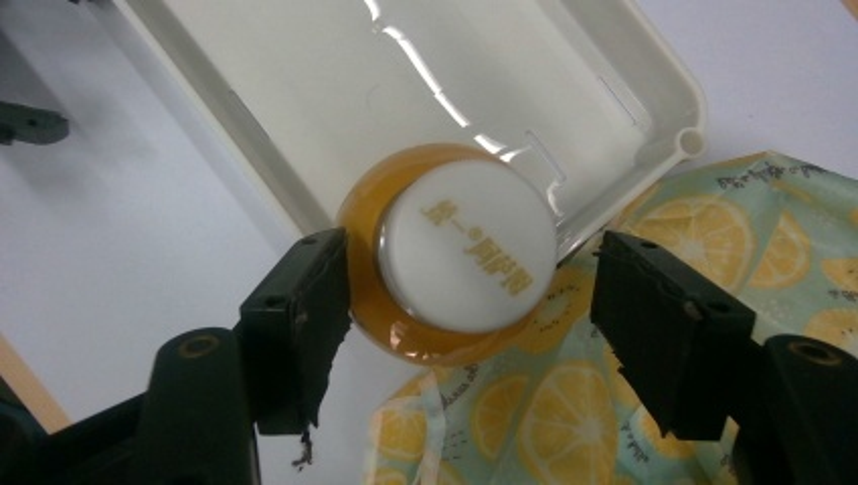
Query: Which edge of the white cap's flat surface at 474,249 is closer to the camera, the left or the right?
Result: left
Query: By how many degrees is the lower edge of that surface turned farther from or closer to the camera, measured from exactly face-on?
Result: closer by 5°
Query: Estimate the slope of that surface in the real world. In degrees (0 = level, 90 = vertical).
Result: 5°
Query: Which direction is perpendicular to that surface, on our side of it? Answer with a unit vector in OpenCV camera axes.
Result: x=0.15, y=-0.11, z=-0.98
